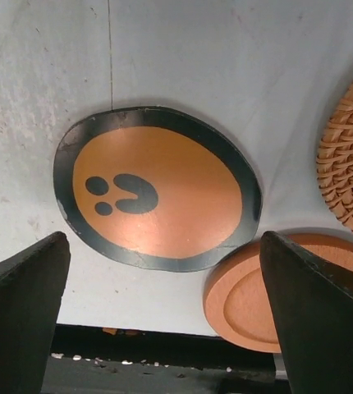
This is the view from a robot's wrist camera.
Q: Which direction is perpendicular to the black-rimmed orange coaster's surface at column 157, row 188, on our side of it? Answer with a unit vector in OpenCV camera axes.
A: x=-0.04, y=0.60, z=-0.80
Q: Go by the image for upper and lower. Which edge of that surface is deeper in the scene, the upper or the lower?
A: The lower edge.
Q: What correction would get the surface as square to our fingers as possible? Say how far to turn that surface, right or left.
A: Turn it 4° right.
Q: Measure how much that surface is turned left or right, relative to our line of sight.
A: 6° left.
